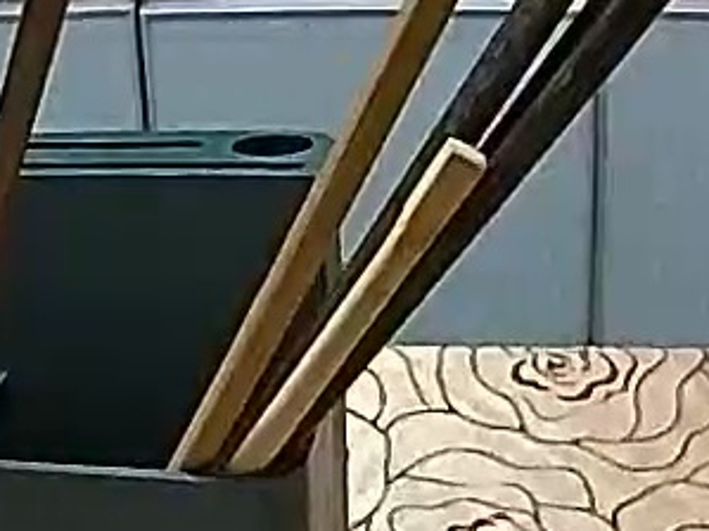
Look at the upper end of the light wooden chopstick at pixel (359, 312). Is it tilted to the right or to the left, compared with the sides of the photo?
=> To the right.
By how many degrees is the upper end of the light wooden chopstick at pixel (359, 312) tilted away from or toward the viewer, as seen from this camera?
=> Toward the viewer by 32 degrees.
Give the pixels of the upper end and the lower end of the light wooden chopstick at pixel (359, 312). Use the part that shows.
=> (472, 145) and (244, 478)
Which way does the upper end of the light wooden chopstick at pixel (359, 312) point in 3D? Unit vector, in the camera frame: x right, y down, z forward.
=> x=0.48, y=-0.72, z=-0.50
